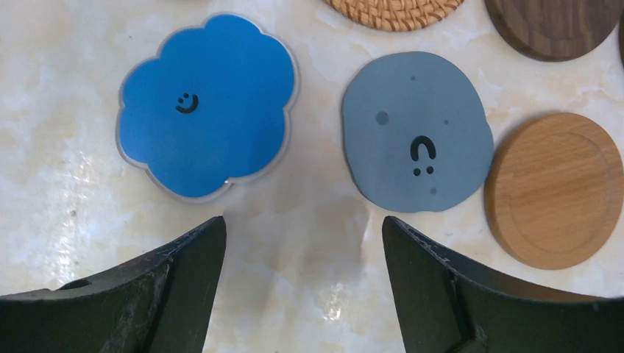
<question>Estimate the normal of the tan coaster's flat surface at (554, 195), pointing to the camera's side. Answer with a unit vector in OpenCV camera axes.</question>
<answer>[0.19, 0.06, -0.98]</answer>
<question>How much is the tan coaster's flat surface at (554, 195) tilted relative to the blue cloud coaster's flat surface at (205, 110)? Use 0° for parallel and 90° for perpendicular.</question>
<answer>1 deg.</answer>
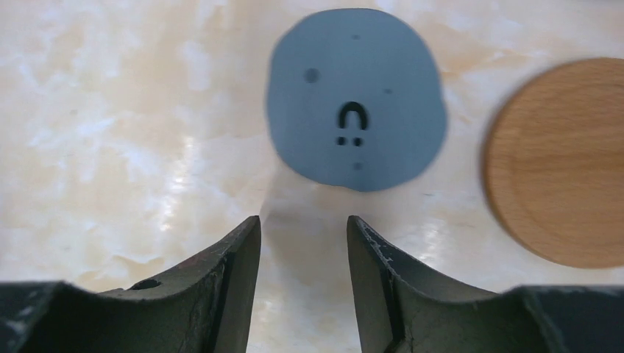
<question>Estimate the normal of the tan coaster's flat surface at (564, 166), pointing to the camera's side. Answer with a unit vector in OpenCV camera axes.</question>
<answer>[-0.08, 0.03, -1.00]</answer>
